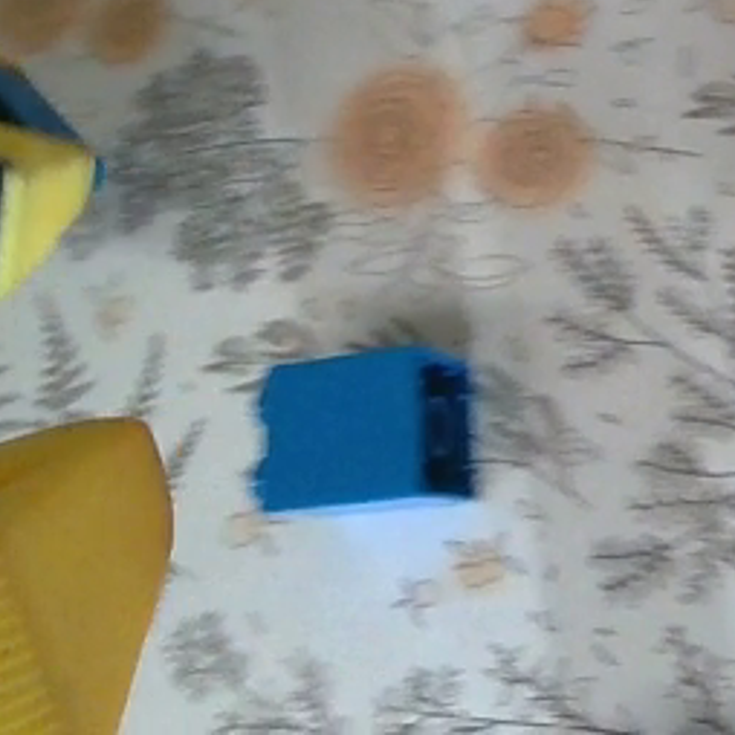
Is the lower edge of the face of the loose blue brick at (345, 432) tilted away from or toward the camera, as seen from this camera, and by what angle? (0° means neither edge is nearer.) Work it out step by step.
Normal (right, down, forward): x=-0.48, y=-0.16, z=-0.86
Result: Toward by 7°.
